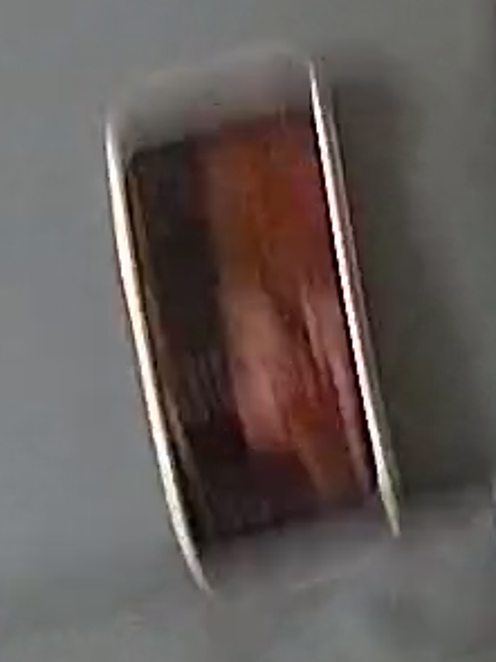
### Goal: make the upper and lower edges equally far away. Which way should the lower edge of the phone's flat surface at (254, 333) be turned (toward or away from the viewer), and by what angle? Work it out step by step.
Normal (right, down, forward): (-0.13, 0.03, -0.99)
Result: Turn it 2 deg toward the viewer

